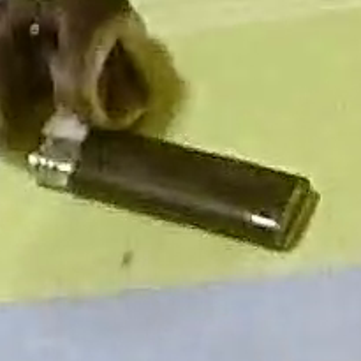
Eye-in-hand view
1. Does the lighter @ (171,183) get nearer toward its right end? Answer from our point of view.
yes
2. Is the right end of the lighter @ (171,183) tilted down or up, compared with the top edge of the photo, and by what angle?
down by 15°
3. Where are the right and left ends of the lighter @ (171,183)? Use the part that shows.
(310,219) and (32,146)
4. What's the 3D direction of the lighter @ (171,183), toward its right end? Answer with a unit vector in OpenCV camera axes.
(0.90, 0.24, -0.37)
